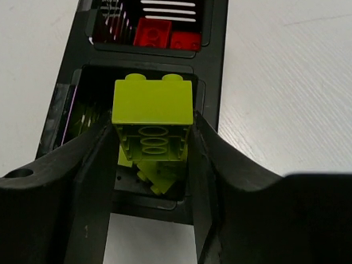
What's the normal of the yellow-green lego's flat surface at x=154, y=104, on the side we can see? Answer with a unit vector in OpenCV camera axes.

(0.04, -0.31, -0.95)

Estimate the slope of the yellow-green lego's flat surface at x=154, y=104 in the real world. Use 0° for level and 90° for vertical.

8°.

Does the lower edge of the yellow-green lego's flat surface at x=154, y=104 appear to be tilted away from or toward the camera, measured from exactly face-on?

Toward the camera.

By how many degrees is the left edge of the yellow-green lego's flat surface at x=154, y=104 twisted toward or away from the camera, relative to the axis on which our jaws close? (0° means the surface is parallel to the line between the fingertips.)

Toward the camera by 1°.

